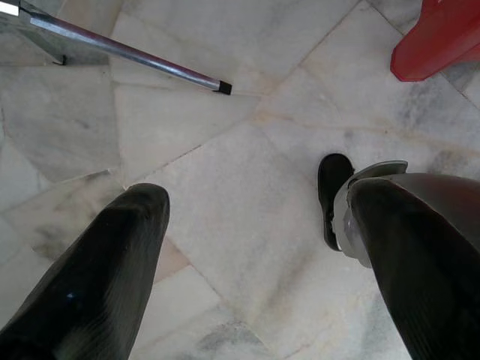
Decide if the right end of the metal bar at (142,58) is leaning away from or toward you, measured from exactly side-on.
Away
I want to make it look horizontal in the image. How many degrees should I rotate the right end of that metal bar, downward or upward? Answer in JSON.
{"turn": "up", "degrees": 20}
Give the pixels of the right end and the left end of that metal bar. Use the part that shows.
(231,90) and (28,15)
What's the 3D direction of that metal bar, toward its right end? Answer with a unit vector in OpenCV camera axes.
[0.67, 0.04, 0.74]
